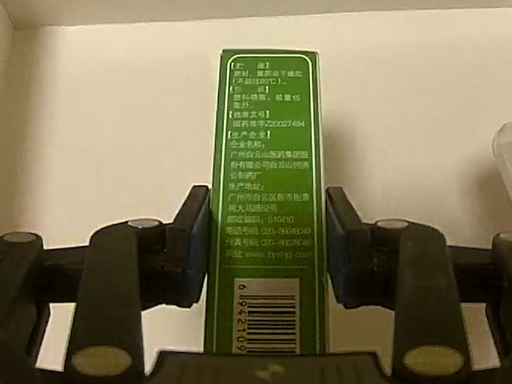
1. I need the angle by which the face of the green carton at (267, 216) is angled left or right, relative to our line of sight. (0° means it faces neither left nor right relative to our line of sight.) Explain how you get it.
Normal (right, down, forward): [0.01, -0.33, -0.94]
Result: 2° right
